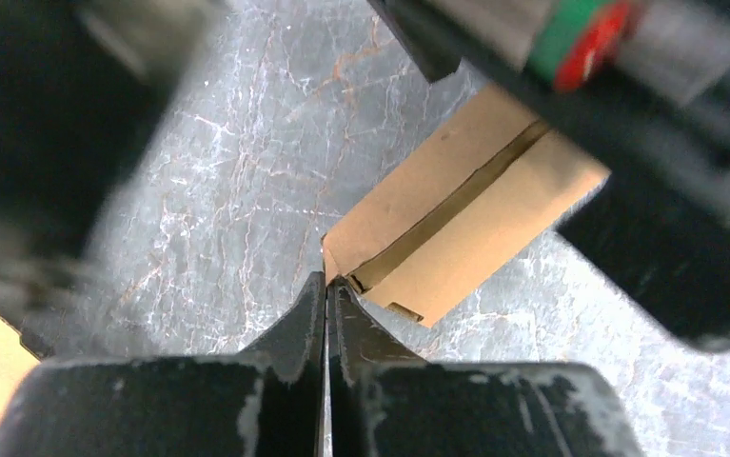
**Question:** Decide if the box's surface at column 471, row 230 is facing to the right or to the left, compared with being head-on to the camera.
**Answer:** to the right

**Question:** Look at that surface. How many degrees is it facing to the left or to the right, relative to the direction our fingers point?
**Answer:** 29° to the right

